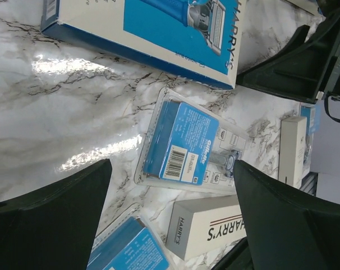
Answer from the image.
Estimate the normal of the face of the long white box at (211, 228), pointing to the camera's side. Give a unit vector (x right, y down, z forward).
[0.66, 0.13, -0.74]
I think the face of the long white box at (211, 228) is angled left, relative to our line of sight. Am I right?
no
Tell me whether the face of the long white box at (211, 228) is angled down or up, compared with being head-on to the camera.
down
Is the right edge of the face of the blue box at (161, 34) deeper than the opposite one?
yes
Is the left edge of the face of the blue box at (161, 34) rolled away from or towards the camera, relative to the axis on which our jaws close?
towards
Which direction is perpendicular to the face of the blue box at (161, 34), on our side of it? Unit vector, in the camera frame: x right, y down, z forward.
[0.68, 0.09, -0.73]
